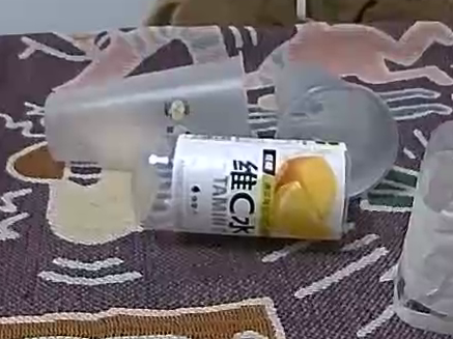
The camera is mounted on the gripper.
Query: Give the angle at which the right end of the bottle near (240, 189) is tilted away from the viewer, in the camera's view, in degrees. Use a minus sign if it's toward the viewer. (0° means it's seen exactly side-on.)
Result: -3
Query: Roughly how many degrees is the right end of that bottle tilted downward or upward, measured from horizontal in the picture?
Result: Down by 2 deg
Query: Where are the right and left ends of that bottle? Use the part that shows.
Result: (347, 191) and (132, 184)
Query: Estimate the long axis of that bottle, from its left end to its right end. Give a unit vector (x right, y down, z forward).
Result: (1.00, 0.03, -0.07)
